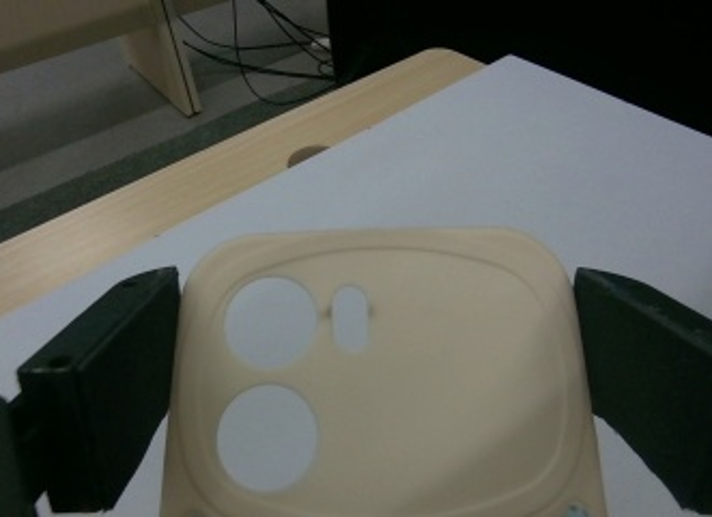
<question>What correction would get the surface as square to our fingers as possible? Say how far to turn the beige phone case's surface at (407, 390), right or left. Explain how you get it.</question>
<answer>Normal (right, down, forward): (0.01, -0.26, -0.97)
Fingers: (-0.04, -0.32, 0.95)
Result: turn it 3 deg right</answer>
